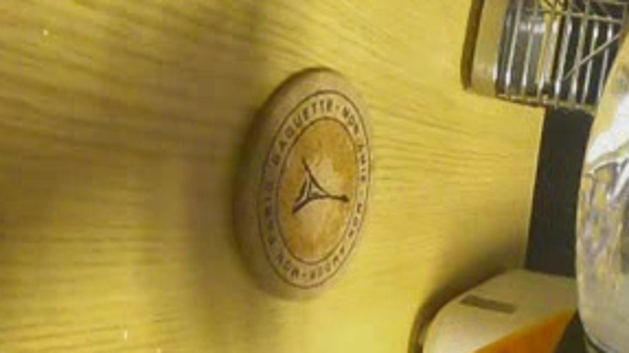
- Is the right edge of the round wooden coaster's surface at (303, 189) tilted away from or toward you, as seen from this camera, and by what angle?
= away by 57 deg
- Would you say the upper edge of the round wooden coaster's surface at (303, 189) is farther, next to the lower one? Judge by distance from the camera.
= no
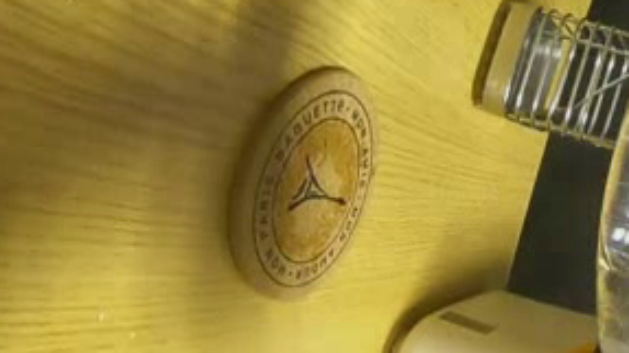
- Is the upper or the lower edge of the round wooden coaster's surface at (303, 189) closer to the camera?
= upper
